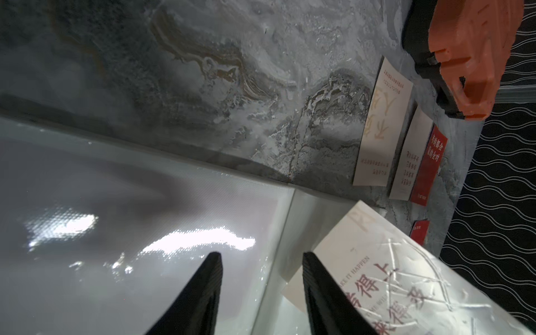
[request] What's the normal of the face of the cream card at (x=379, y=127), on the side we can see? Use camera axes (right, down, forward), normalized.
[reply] (0.56, 0.24, -0.79)
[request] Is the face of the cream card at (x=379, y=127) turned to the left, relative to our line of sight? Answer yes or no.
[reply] no
